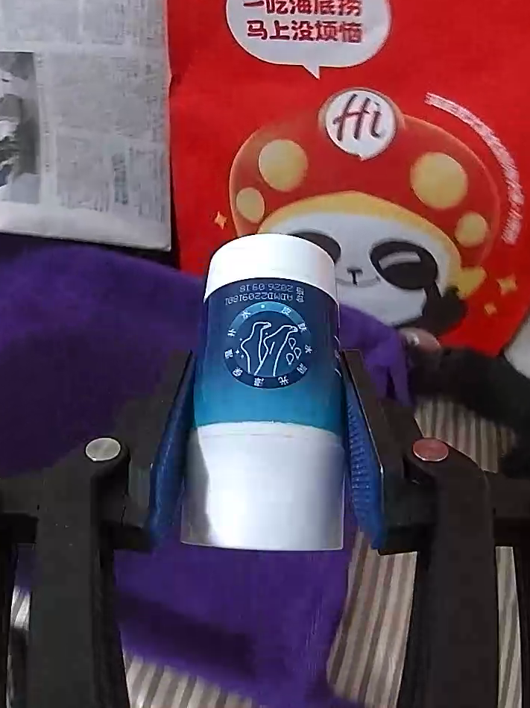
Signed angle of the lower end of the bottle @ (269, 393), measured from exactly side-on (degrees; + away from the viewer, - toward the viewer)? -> -16
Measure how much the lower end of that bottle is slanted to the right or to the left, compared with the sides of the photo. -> 5 degrees left
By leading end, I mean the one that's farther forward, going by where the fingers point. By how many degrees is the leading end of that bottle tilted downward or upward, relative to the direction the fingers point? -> 43 degrees up
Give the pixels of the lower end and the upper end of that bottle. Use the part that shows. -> (256, 549) and (282, 234)
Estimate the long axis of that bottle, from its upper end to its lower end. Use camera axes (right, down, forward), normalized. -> x=-0.08, y=0.94, z=-0.32
